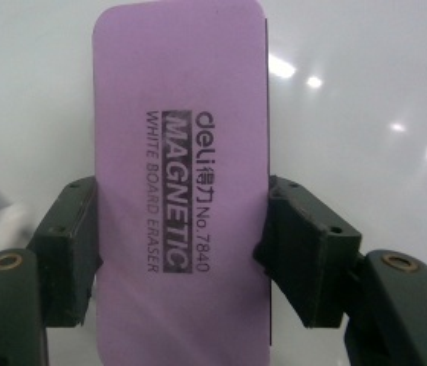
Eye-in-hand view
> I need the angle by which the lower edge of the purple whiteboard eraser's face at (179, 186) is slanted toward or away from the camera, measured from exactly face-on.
Away by 6 deg.
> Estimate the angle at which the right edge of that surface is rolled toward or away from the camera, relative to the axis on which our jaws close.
Toward by 8 deg.
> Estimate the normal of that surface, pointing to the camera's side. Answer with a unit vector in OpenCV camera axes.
(0.05, 0.09, -0.99)
